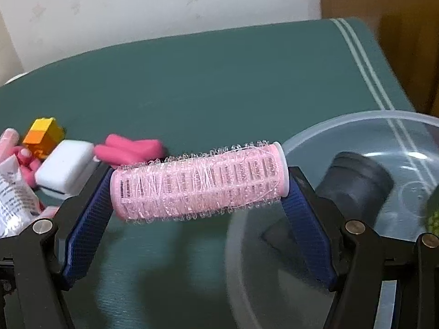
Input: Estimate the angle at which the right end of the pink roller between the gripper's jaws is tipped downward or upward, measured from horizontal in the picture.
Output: upward by 11 degrees
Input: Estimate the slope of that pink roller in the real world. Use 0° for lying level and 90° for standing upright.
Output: 2 degrees
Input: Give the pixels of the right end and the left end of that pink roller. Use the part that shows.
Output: x=287, y=166 and x=111, y=200
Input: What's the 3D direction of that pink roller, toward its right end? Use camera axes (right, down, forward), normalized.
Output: [0.98, -0.21, -0.01]
